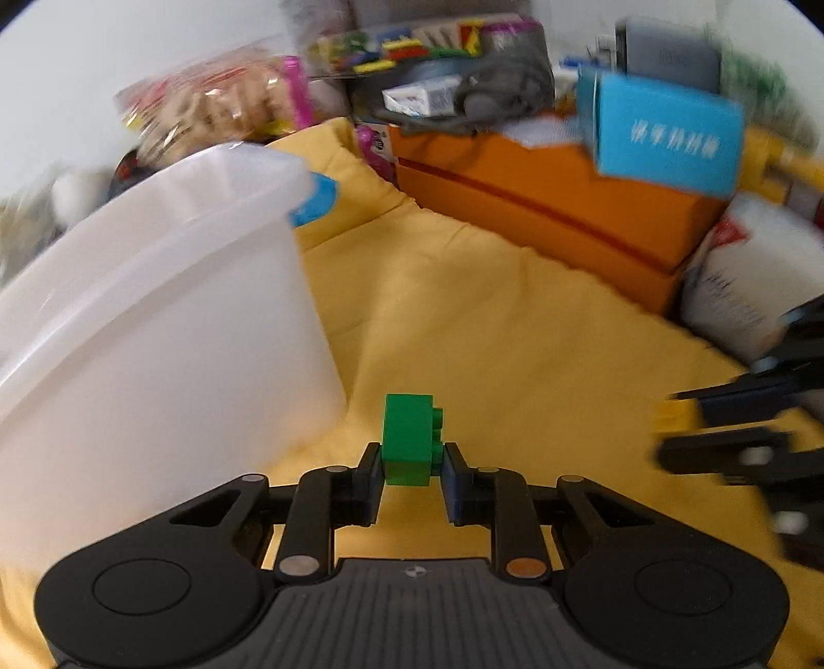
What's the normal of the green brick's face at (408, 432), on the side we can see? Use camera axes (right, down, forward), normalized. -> [-0.07, -0.59, -0.80]
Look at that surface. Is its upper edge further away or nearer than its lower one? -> Further away.
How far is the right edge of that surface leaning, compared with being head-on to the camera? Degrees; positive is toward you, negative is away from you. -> 5
